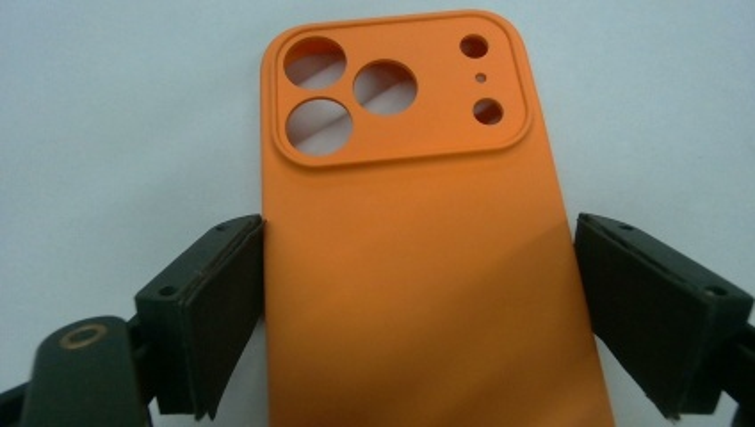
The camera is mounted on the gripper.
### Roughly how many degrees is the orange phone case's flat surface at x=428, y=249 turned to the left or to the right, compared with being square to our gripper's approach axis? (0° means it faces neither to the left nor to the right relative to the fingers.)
to the left by 1 degree

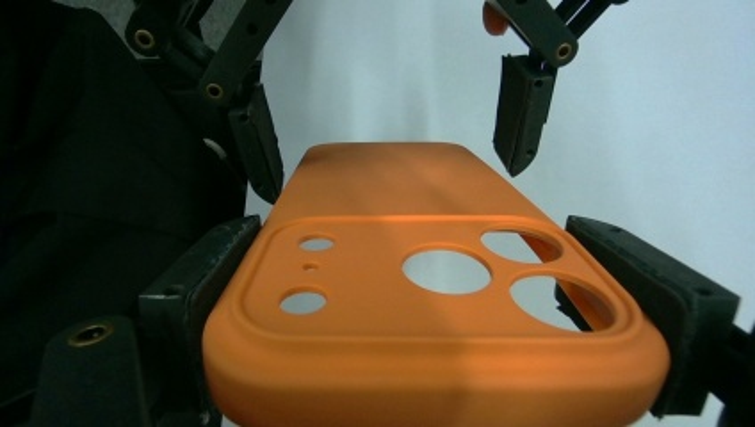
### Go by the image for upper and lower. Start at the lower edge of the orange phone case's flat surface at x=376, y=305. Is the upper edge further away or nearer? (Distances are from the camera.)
further away

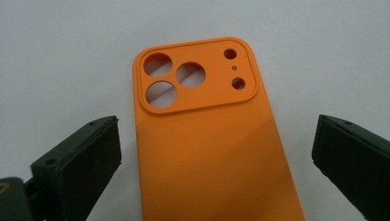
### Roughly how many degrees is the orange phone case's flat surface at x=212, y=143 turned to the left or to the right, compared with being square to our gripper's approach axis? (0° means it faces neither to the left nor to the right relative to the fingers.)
to the right by 1 degree

